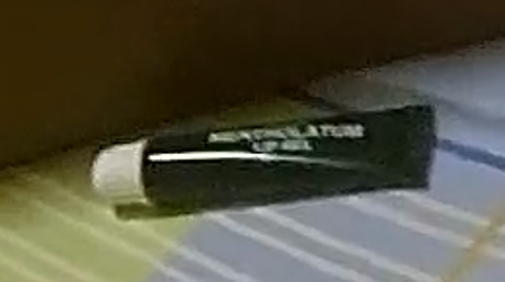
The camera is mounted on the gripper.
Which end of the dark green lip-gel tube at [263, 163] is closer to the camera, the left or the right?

the right end

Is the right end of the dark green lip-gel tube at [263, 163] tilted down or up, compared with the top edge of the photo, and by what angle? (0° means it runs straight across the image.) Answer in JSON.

{"direction": "up", "degrees": 7}

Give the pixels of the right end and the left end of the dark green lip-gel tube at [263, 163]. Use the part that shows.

[437, 145] and [91, 185]

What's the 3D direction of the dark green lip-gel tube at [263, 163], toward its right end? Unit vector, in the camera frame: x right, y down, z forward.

[0.95, -0.10, -0.28]

